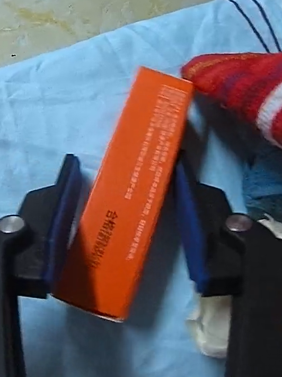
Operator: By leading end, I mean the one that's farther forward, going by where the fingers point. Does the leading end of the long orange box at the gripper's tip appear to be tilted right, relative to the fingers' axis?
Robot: Yes
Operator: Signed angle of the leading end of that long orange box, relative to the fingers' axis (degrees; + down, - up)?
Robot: -39
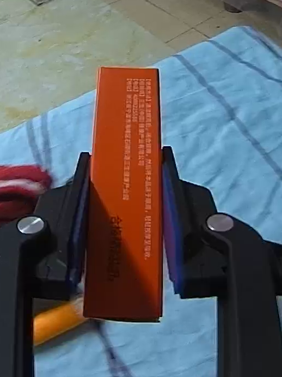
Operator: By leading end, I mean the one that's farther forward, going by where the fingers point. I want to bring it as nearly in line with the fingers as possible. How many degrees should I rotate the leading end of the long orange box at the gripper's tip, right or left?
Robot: Turn it left by 3°
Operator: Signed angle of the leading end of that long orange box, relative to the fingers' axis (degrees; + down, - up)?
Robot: -35
